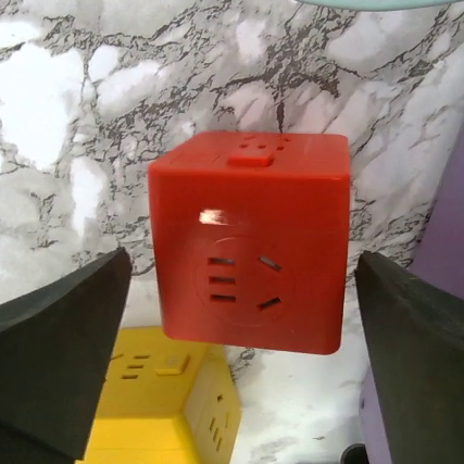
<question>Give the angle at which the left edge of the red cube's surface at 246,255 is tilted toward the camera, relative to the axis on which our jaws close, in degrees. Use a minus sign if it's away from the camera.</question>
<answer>-10</answer>
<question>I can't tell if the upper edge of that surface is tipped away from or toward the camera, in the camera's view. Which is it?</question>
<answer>toward</answer>
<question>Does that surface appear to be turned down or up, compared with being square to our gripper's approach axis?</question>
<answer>up</answer>
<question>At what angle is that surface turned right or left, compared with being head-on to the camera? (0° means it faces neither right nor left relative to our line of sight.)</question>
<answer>left by 14°</answer>
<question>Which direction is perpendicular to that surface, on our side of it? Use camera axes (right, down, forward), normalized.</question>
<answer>(-0.24, 0.41, -0.88)</answer>
